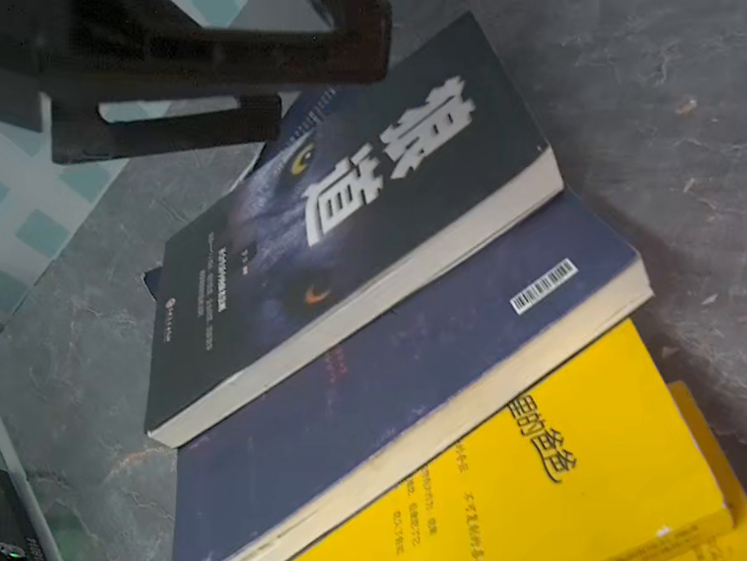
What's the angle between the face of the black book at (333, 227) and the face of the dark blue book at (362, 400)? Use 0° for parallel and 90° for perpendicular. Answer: 3 degrees
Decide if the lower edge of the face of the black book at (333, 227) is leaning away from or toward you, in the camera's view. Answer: Toward
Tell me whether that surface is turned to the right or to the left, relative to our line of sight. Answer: Left
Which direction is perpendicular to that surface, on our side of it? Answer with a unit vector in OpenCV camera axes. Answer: (-0.57, -0.64, -0.52)
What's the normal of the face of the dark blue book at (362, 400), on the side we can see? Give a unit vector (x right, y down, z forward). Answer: (-0.56, -0.67, -0.48)
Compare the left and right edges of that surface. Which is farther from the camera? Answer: Left
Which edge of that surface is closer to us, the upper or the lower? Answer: Lower
